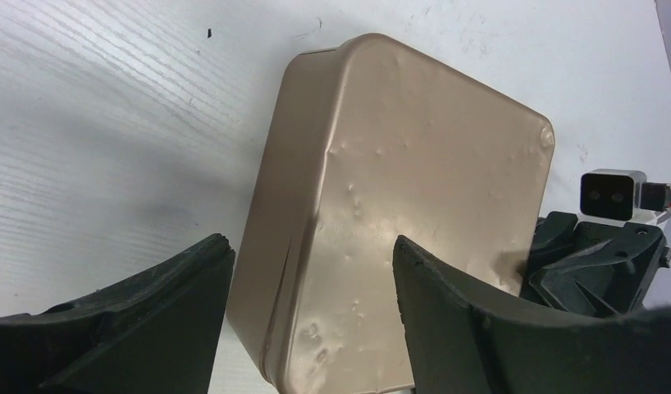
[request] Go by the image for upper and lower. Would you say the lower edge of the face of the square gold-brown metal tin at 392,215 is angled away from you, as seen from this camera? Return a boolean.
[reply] True
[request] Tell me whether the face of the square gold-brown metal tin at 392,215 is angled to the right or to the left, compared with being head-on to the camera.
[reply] To the right.
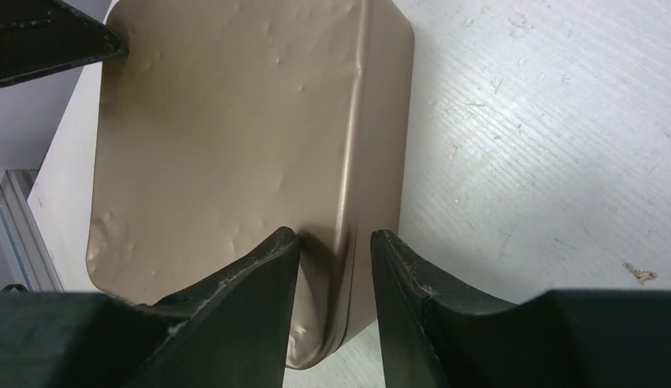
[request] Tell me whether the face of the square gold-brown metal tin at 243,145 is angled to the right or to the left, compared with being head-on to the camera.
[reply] To the left.
